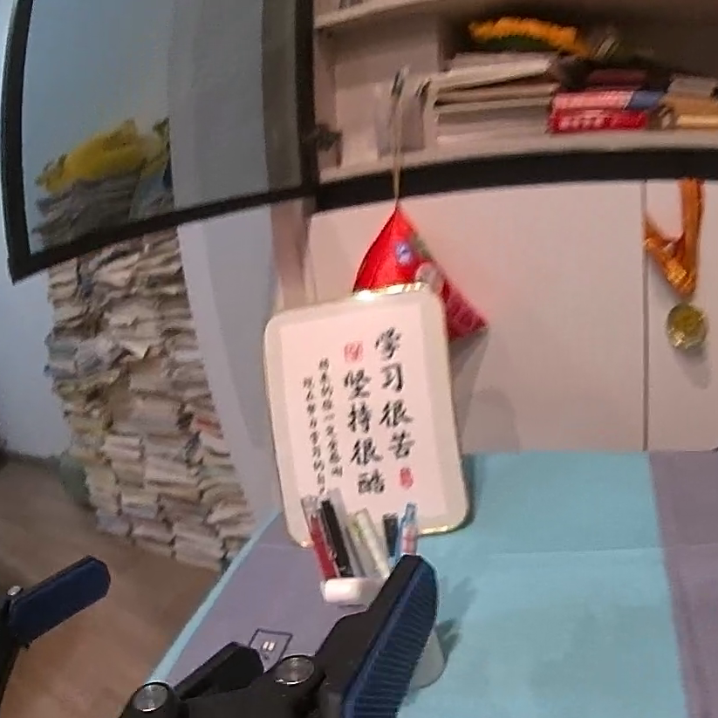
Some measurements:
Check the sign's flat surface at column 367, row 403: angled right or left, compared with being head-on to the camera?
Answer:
Left.
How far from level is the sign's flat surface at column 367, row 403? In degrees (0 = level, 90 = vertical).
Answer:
65 deg.
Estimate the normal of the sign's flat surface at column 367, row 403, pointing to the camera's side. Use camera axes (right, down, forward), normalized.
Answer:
[-0.23, -0.12, -0.97]
